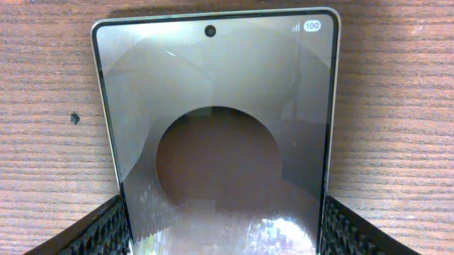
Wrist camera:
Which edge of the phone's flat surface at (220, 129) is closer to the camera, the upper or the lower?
upper
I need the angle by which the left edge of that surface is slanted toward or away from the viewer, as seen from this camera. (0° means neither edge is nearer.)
4° away
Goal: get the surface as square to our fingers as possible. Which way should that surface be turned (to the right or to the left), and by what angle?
turn it 1° right
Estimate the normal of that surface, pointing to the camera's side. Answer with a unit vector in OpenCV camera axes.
(-0.03, 0.29, -0.96)
